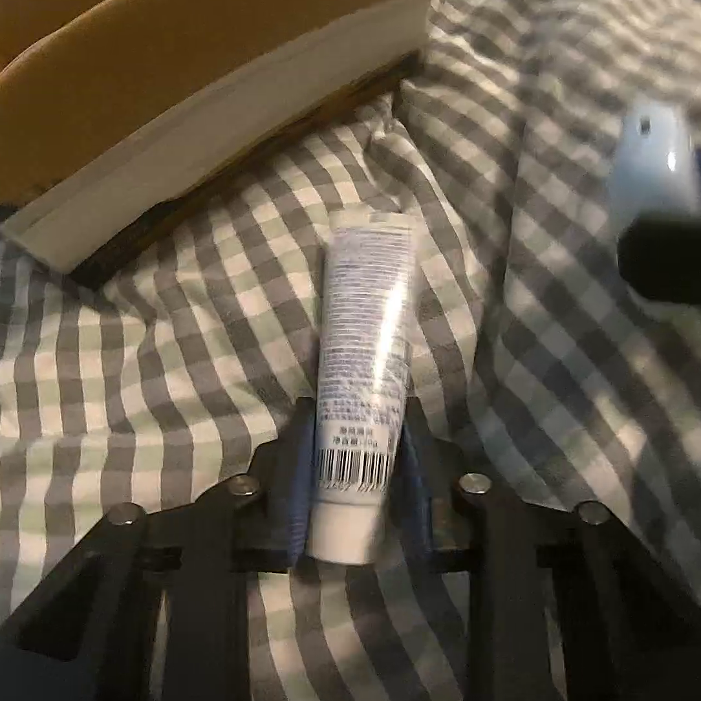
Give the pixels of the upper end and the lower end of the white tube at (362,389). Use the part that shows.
(378,212) and (343,563)
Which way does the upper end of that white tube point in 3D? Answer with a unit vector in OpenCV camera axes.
x=0.11, y=-0.93, z=0.34
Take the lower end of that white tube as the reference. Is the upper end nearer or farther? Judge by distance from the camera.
Farther.
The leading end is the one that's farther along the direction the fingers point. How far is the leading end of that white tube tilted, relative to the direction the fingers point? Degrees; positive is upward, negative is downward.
49
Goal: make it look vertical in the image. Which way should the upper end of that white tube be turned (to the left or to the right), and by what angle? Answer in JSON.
{"turn": "left", "degrees": 6}
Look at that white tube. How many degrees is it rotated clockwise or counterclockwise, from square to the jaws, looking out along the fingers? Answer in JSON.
{"direction": "CW", "degrees": 8}
